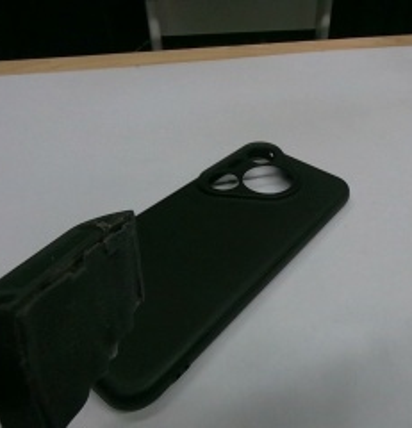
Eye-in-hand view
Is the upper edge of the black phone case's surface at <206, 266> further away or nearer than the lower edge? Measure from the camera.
Further away.
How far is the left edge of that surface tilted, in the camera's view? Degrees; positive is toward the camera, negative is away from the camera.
-5
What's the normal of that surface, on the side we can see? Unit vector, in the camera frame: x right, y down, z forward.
[-0.06, -0.75, -0.66]
